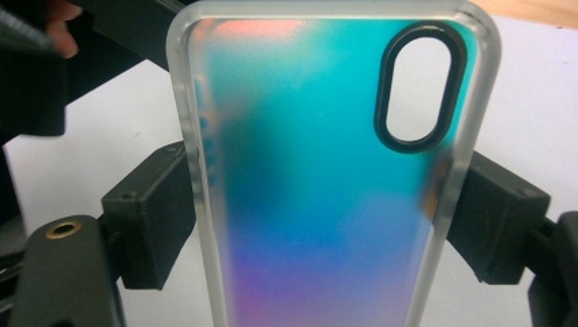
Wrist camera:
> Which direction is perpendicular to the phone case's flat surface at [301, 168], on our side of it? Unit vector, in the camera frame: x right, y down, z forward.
[-0.07, 0.46, -0.88]
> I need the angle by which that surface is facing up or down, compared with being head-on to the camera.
28 degrees down
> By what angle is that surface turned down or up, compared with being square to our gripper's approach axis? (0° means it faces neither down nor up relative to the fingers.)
10 degrees down
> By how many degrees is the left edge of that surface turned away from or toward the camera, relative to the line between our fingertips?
4 degrees away from the camera
